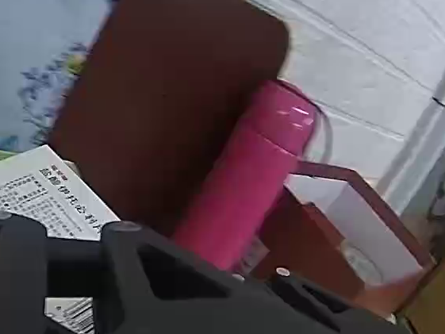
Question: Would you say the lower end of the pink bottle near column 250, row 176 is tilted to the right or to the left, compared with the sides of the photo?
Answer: Left.

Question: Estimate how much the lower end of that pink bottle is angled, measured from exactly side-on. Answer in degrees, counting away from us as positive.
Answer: 8

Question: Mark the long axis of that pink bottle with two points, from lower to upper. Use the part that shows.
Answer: column 197, row 260 and column 297, row 88

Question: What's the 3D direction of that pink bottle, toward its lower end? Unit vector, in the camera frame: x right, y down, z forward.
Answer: x=-0.51, y=0.85, z=0.14

